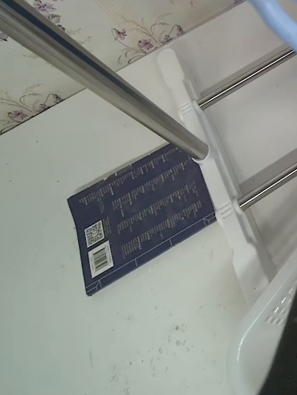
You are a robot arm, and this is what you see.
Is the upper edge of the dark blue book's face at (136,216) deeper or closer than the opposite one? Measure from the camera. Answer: Deeper
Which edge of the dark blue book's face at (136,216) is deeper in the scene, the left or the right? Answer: Left
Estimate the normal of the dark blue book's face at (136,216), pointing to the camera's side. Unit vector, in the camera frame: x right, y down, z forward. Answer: [-0.53, -0.18, -0.83]
